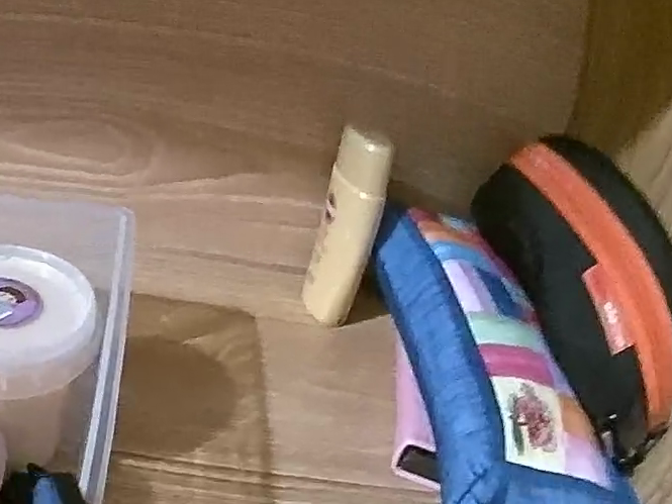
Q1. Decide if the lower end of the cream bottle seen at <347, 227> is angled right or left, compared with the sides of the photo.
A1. Left

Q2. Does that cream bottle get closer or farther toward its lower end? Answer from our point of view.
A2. Farther

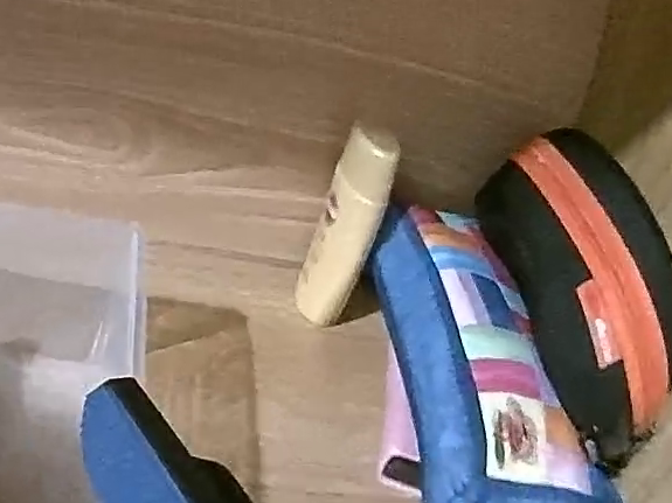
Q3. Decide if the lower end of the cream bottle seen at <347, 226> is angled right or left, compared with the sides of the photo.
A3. Left

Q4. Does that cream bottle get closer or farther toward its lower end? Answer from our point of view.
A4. Farther

